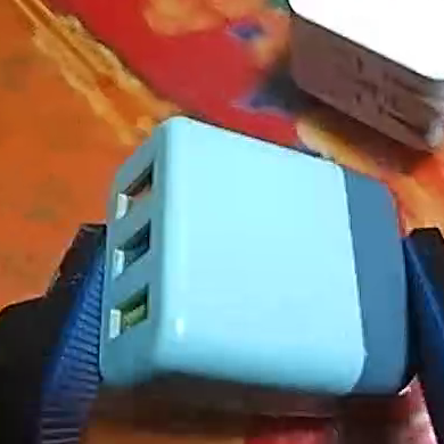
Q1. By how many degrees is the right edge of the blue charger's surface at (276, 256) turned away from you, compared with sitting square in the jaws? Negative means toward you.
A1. 29

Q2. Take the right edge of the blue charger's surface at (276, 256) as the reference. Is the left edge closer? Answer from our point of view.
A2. yes

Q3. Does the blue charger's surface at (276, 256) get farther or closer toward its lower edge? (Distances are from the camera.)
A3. closer

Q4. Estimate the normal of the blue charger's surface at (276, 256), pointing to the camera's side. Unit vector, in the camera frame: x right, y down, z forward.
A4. (0.46, -0.46, -0.76)

